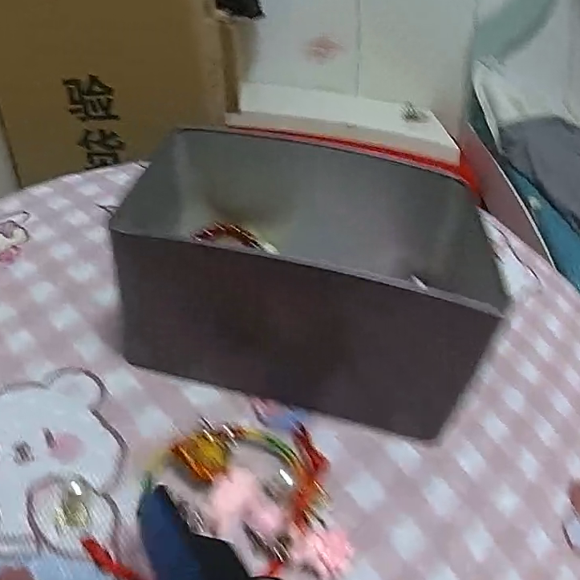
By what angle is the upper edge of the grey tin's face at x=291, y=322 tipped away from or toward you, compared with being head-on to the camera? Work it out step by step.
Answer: Normal (right, down, forward): x=-0.13, y=0.62, z=-0.78
Result: 42 degrees toward.
